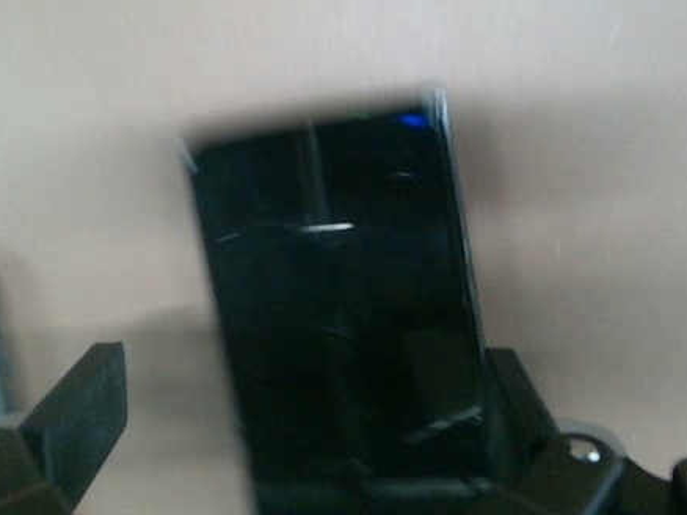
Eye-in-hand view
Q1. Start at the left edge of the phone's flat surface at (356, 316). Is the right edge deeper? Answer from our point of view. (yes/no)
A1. No.

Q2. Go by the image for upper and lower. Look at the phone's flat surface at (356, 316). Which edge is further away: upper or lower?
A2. The lower edge.

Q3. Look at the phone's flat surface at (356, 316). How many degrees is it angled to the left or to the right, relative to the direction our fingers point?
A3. 9° to the left.

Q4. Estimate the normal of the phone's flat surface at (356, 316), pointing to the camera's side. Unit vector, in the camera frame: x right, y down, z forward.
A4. (-0.16, 0.25, -0.96)

